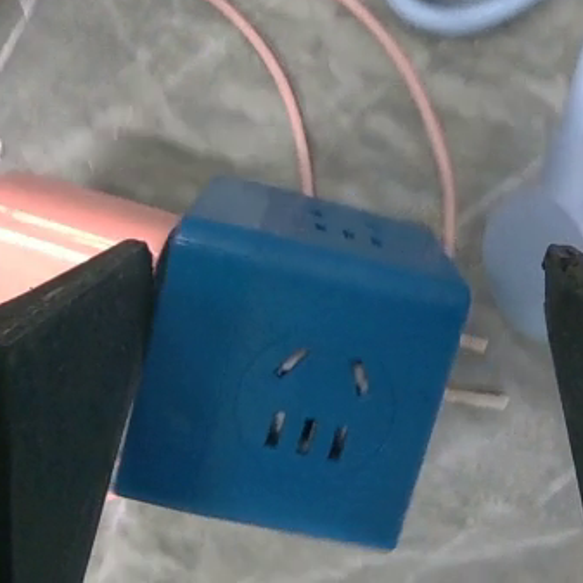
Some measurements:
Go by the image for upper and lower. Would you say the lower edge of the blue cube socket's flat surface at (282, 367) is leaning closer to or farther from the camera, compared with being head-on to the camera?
farther from the camera

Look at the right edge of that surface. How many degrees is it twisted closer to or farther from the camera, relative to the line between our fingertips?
0°

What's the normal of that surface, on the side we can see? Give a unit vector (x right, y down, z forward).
x=-0.12, y=0.27, z=-0.96

